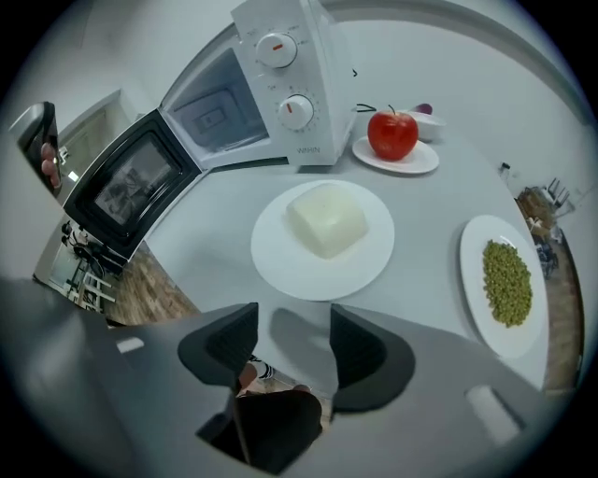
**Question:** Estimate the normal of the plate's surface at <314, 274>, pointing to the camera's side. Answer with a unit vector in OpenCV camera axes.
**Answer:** (-0.23, -0.47, -0.85)

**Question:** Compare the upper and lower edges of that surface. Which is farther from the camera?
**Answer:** Upper.

